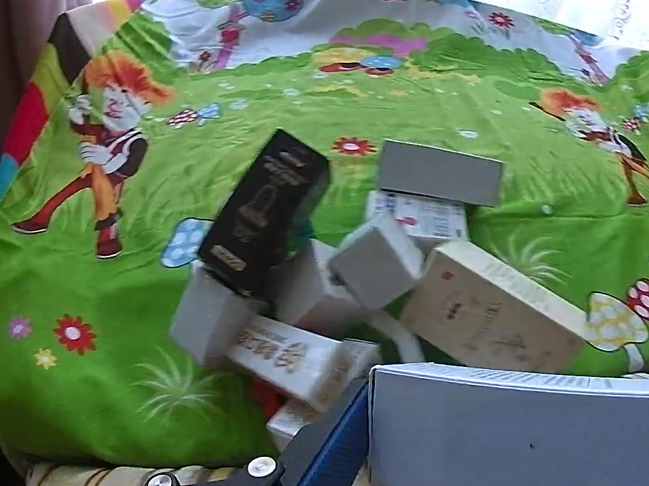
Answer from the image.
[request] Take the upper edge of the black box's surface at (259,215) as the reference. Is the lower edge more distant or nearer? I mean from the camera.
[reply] nearer
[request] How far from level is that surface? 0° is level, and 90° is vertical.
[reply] 31 degrees
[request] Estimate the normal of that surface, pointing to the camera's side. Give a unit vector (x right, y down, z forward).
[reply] x=-0.05, y=-0.18, z=-0.98
